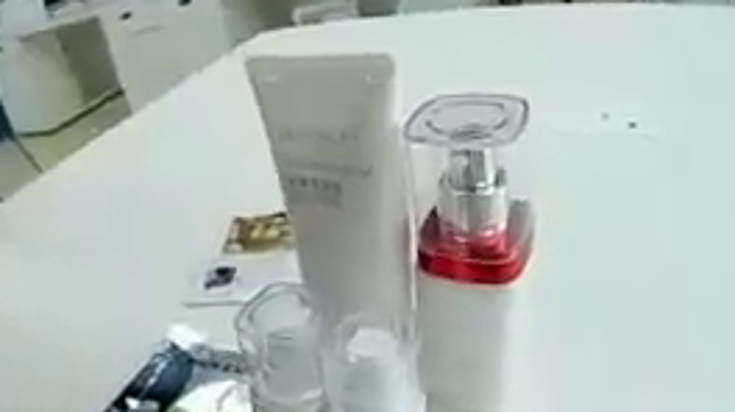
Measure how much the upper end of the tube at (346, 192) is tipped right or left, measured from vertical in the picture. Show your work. Ends: upper (311, 41); lower (369, 346)
Result: left by 11 degrees
